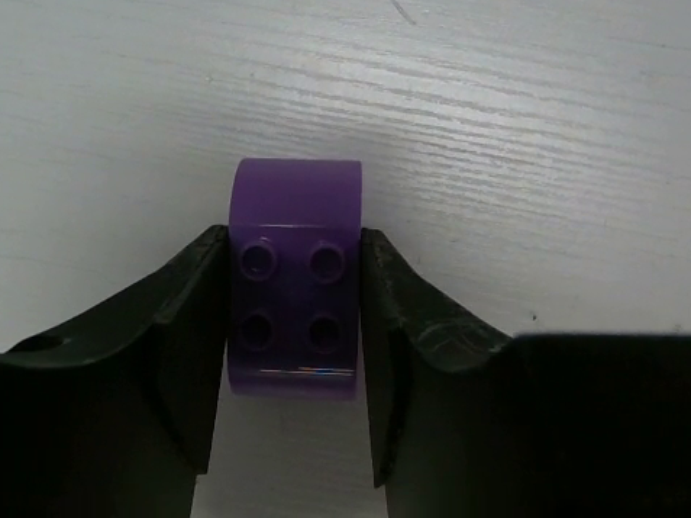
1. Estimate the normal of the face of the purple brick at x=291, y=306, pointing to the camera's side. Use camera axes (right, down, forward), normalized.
x=0.01, y=0.15, z=-0.99
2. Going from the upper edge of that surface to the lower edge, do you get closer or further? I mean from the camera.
Further.
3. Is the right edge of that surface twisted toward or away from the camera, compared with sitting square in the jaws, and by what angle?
Toward by 2°.
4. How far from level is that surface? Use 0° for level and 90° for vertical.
2°.
